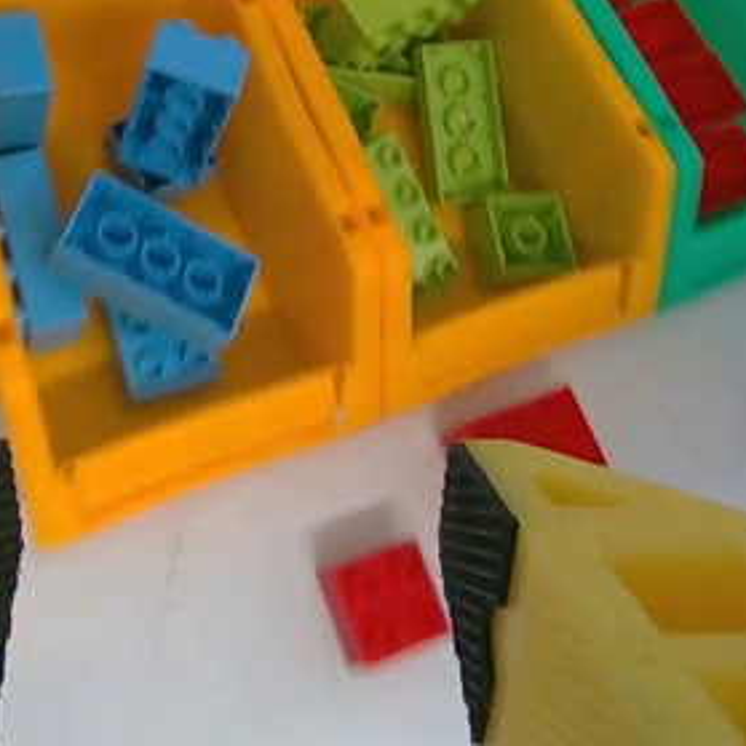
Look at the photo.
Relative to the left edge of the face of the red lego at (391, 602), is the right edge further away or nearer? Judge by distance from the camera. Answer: further away
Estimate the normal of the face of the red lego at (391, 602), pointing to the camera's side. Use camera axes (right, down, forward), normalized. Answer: (0.34, -0.22, -0.91)
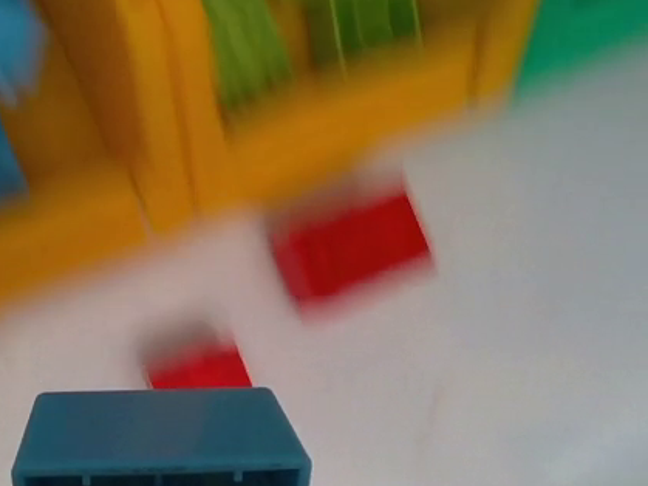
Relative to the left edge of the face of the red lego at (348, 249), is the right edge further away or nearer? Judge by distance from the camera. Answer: further away
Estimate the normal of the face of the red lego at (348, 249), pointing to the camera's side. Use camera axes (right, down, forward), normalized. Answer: (0.38, -0.16, -0.91)
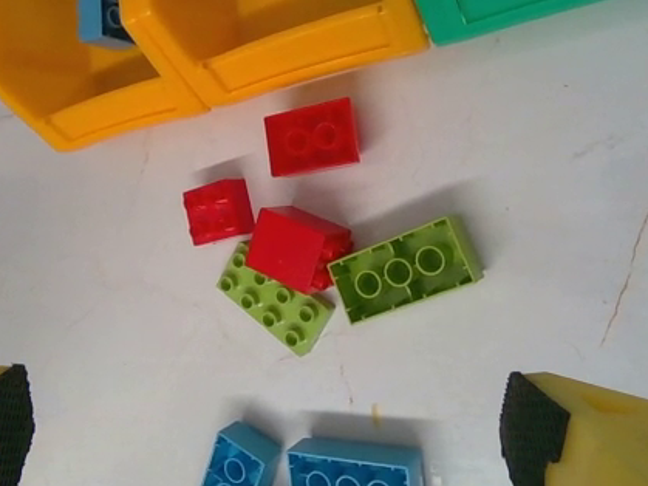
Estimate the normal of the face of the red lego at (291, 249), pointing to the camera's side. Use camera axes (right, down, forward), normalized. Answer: (-0.42, 0.07, -0.90)
